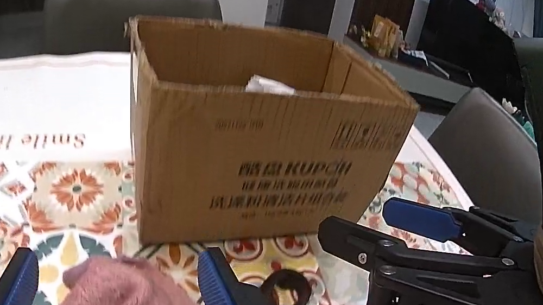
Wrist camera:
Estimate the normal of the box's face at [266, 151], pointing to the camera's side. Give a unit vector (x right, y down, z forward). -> [0.35, 0.63, -0.70]
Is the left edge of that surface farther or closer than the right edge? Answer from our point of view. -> Closer.
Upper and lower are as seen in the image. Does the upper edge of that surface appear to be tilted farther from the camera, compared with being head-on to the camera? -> No.
